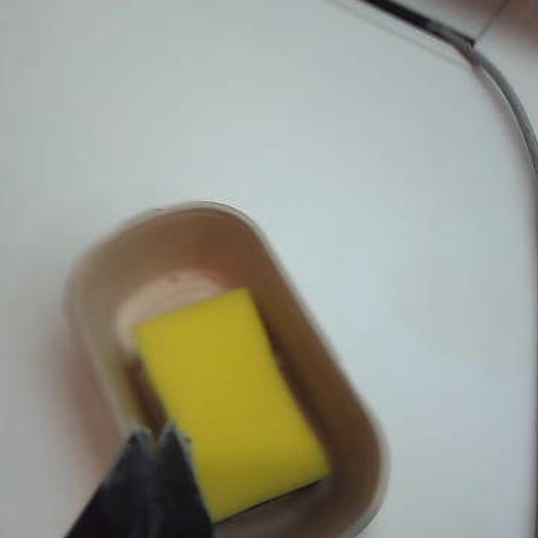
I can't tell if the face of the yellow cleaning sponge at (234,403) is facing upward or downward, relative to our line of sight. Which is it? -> Up.
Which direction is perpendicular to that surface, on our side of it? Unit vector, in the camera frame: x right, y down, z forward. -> [0.07, -0.42, -0.91]
